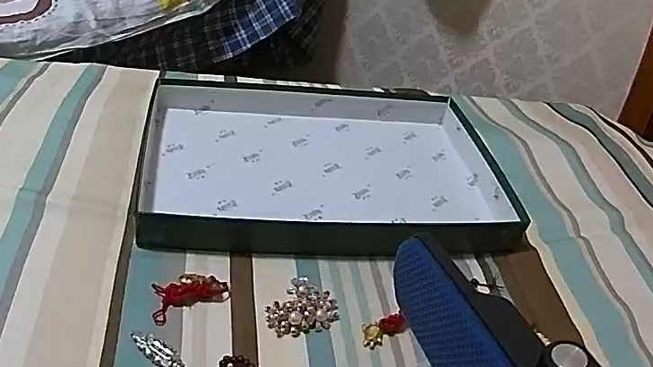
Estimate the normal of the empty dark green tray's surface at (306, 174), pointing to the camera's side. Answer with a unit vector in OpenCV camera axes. x=0.20, y=-0.77, z=-0.60
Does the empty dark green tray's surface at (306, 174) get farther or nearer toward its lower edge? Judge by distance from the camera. Nearer.
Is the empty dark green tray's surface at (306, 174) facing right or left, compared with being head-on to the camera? Right.
